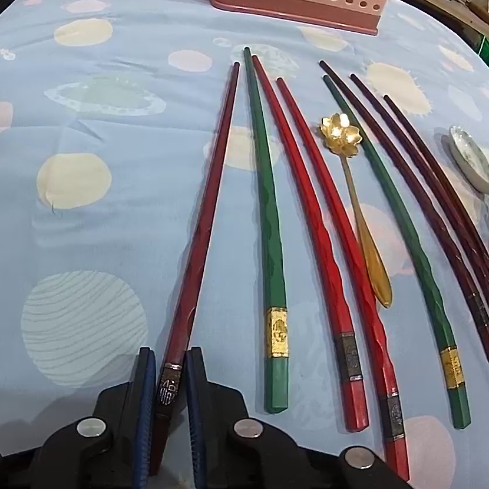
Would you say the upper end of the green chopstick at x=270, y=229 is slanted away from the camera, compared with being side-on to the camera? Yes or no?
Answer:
Yes.
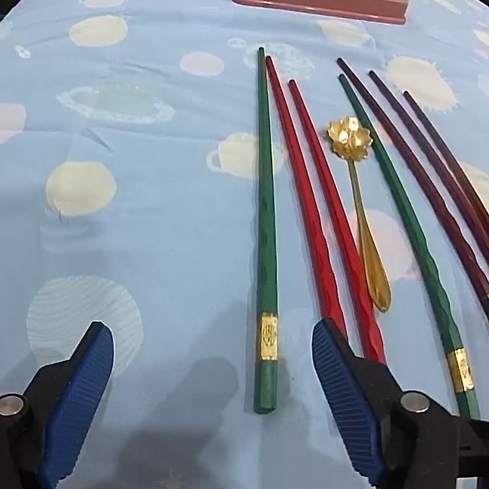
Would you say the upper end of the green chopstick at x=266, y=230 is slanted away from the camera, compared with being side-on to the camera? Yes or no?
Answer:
Yes.
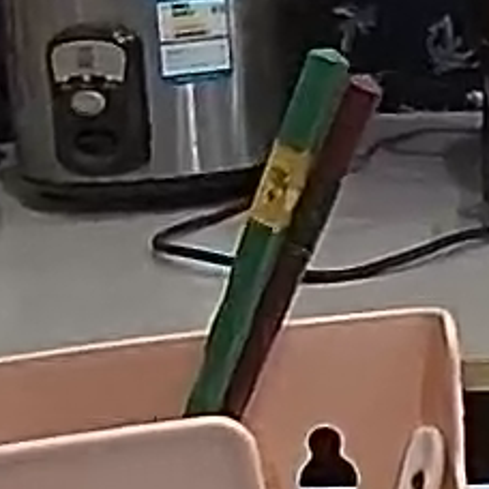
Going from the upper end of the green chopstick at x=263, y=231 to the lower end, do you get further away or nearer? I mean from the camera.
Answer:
Further away.
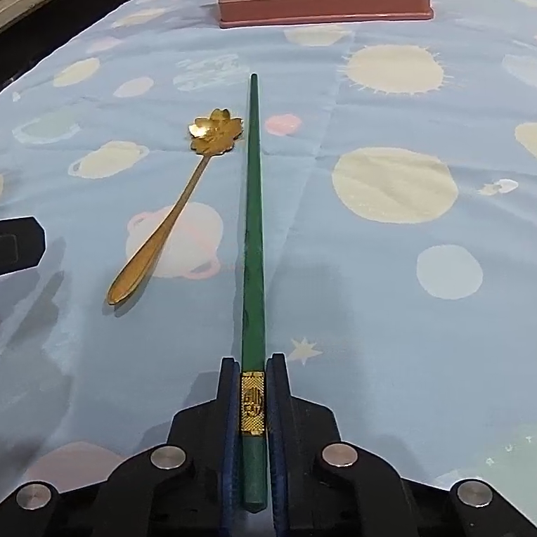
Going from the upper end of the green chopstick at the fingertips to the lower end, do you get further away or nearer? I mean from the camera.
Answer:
Nearer.
